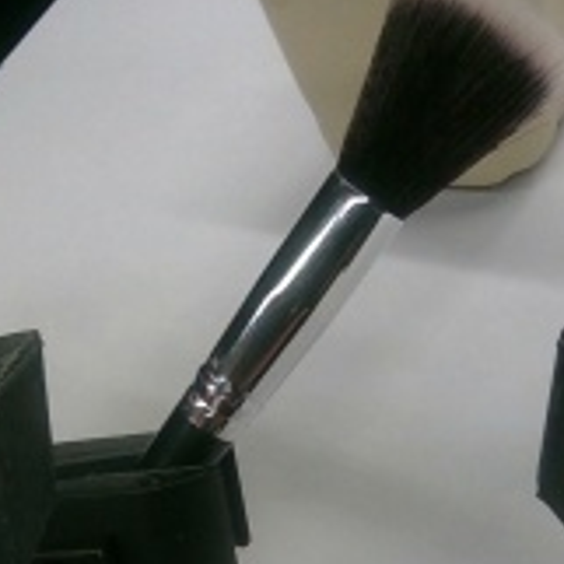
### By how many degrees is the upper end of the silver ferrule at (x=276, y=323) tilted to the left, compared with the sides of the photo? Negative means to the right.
-36

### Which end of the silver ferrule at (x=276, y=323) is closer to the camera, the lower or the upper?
The upper end.

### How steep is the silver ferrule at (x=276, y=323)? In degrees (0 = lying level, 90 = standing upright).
22°.

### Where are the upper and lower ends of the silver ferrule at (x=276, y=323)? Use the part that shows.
(x=367, y=197) and (x=189, y=445)

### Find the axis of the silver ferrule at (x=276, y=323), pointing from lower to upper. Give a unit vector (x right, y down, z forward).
[0.58, -0.81, -0.14]

